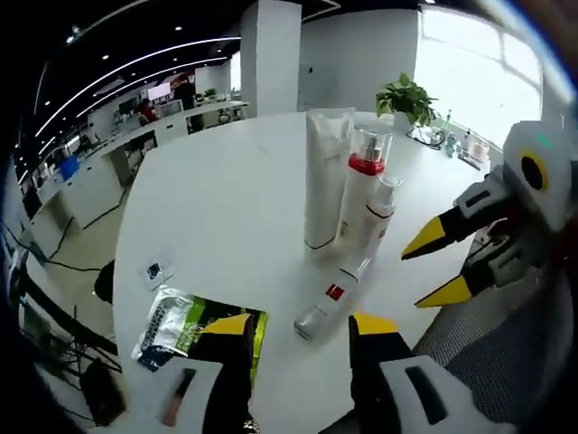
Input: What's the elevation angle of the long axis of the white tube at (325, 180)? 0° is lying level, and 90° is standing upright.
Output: 87 degrees
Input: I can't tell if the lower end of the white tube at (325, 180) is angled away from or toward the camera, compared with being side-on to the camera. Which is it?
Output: away from the camera
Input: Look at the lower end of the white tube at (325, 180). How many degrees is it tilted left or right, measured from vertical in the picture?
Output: 5 degrees left
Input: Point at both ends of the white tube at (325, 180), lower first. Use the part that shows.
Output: (317, 253) and (330, 107)
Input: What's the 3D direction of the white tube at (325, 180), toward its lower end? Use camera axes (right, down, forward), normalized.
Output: (0.02, 0.80, 0.61)
